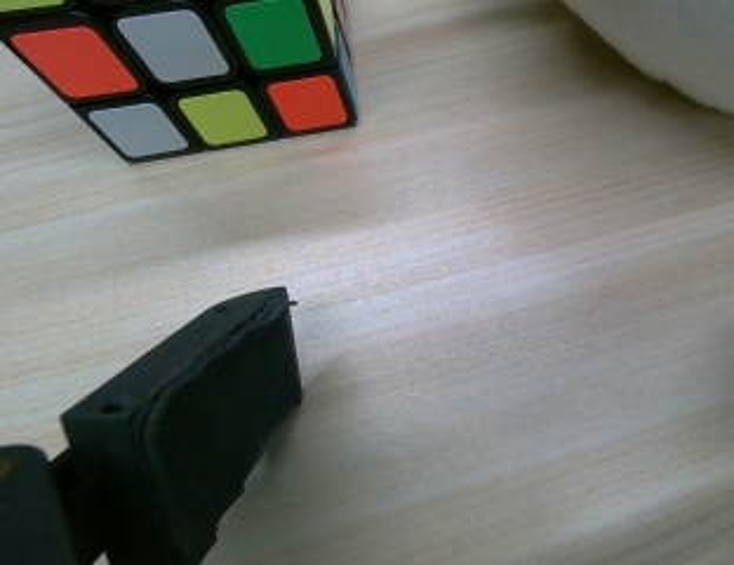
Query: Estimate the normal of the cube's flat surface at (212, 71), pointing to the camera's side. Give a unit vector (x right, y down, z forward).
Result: (0.04, 0.86, -0.51)
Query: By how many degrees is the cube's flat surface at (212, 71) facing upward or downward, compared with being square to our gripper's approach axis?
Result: 43 degrees down.
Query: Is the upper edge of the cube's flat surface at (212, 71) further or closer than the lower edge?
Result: Closer.
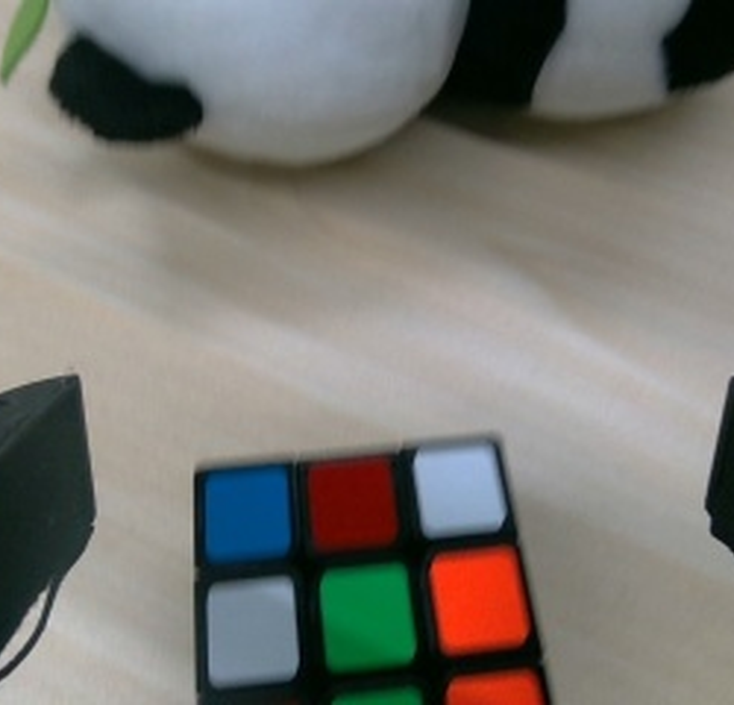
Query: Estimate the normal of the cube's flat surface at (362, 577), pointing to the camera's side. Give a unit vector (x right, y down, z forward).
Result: (0.03, -0.40, -0.92)
